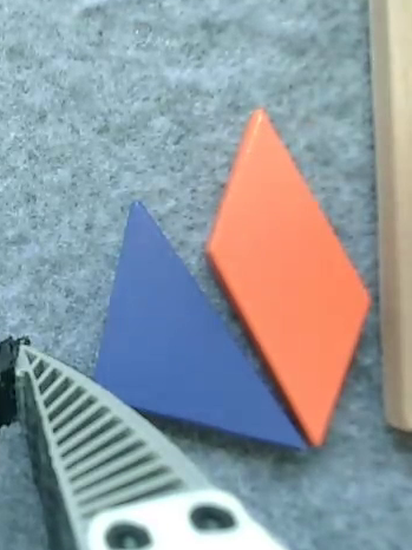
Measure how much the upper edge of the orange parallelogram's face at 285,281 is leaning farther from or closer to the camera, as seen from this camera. Farther from the camera by 3 degrees.
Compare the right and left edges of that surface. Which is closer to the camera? The left edge.
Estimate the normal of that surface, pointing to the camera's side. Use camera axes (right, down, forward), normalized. (0.16, -0.06, -0.99)
